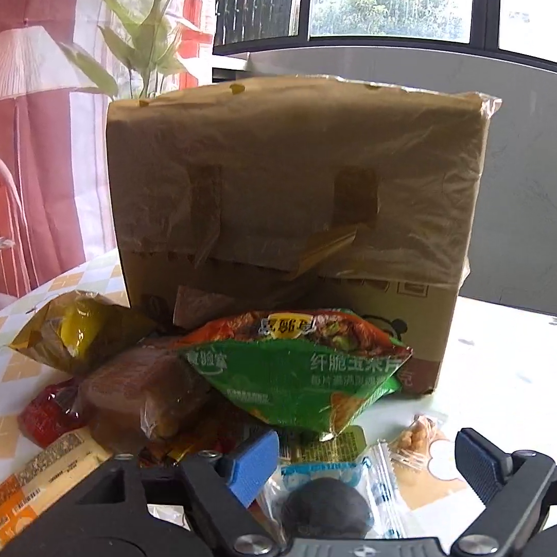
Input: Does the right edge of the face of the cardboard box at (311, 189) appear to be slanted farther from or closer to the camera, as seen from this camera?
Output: closer to the camera
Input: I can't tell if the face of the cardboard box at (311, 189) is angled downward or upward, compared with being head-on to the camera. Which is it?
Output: downward
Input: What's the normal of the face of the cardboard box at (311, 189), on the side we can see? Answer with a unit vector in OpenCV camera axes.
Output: (-0.39, 0.42, -0.82)
